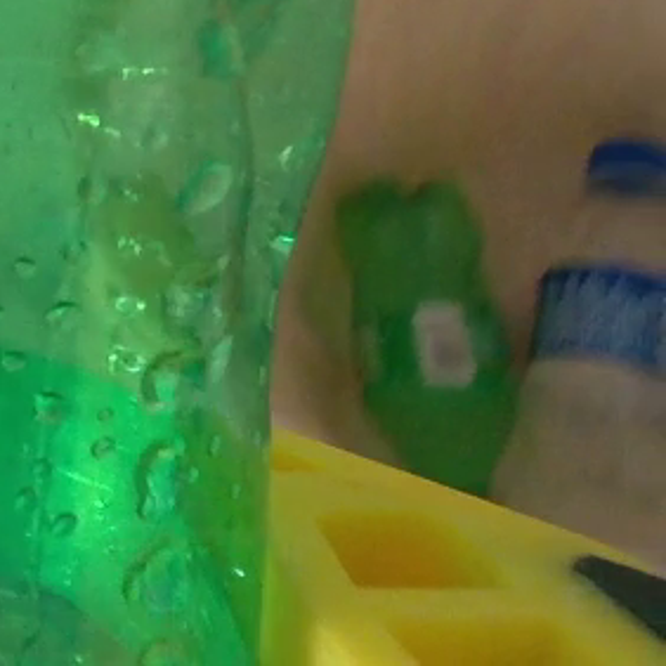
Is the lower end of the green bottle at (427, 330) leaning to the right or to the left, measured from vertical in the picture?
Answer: Right
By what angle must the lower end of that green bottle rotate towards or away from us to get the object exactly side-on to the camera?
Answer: Turn it 15° away from us
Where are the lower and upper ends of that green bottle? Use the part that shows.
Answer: (458, 494) and (398, 179)
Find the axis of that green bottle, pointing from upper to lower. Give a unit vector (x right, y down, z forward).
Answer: [0.09, 0.96, -0.25]
